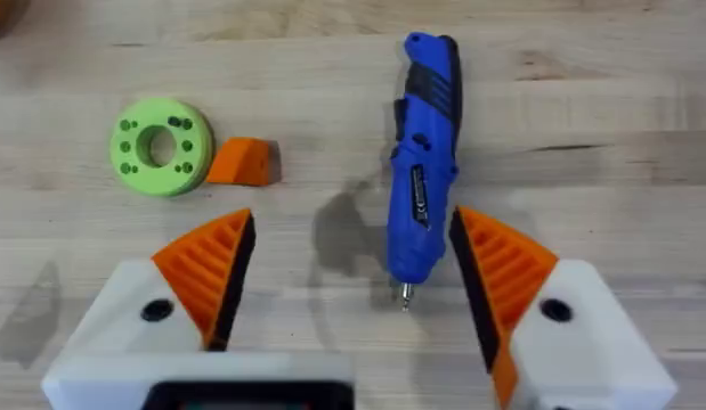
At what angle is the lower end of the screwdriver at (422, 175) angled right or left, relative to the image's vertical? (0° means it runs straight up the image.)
8 deg left.
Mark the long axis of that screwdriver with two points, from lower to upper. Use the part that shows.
(404, 310) and (441, 33)
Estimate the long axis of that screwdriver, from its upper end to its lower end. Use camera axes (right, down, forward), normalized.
x=-0.13, y=0.99, z=-0.01
